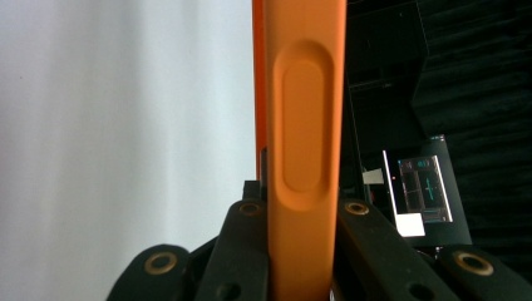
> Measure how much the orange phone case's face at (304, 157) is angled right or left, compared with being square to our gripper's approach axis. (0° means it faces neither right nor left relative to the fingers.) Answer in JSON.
{"direction": "right", "degrees": 1}
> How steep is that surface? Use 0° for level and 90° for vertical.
72 degrees
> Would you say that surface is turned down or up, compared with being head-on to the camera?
down
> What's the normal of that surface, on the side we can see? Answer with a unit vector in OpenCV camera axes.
(0.03, 0.28, -0.96)
